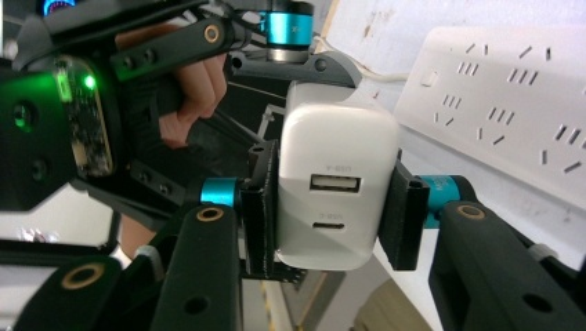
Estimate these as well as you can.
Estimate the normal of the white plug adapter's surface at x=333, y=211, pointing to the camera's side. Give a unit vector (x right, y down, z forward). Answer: [-0.01, 0.36, -0.93]
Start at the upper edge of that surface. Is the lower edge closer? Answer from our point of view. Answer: No.
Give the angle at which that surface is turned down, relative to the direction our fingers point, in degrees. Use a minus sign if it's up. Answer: 3
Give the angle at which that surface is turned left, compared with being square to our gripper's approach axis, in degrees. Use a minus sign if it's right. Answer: 1
